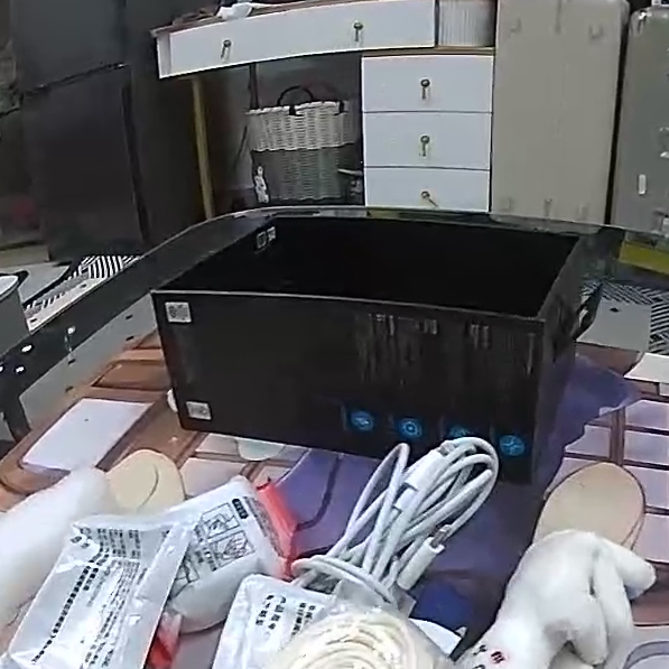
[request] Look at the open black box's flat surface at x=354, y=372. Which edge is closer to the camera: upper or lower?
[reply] The upper edge
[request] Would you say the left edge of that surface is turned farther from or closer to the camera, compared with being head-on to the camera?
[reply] Farther from the camera
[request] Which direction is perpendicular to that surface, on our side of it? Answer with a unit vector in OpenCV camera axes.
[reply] (-0.43, 0.41, -0.81)
